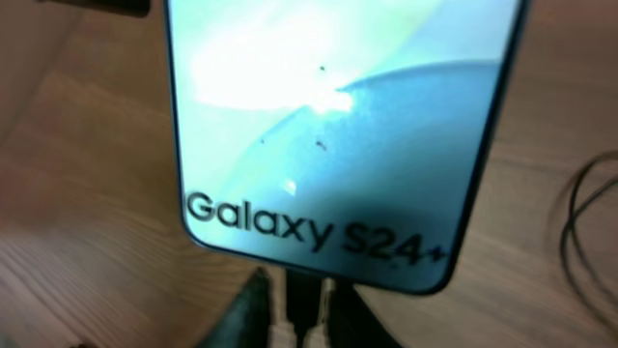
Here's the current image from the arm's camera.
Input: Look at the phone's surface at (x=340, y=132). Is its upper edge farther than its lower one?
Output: No
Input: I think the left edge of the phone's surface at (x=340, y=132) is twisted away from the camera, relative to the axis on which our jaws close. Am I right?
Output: Yes
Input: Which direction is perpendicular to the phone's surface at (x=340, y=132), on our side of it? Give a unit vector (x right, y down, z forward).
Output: x=-0.21, y=0.30, z=-0.93
